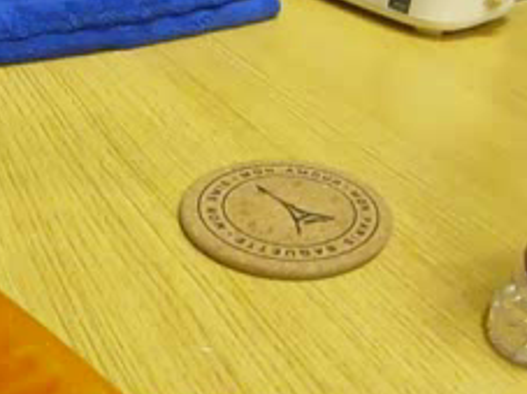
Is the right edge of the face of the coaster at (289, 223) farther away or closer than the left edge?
Farther away
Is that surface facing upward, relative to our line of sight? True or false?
True
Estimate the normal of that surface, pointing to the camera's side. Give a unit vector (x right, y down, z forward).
x=0.17, y=-0.82, z=-0.56
